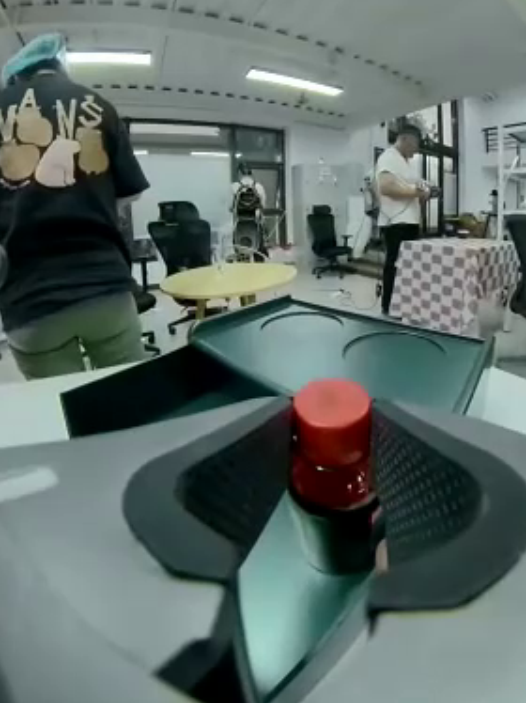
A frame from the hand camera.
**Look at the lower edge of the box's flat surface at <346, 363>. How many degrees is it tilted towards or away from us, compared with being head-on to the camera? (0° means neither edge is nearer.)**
towards us by 57°

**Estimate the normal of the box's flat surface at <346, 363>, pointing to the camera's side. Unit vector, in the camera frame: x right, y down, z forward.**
(-0.14, -0.86, -0.49)

